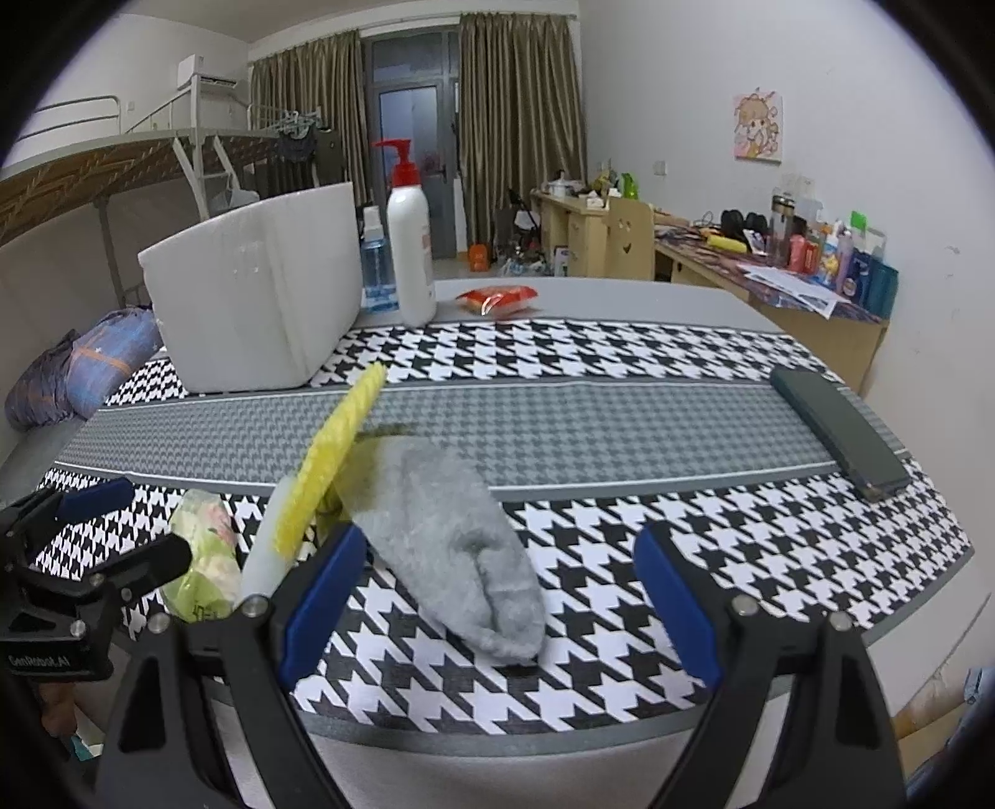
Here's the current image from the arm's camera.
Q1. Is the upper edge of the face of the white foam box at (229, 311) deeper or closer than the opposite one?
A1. closer

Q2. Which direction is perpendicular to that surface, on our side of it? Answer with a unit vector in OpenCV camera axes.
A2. [-0.04, 0.58, -0.81]

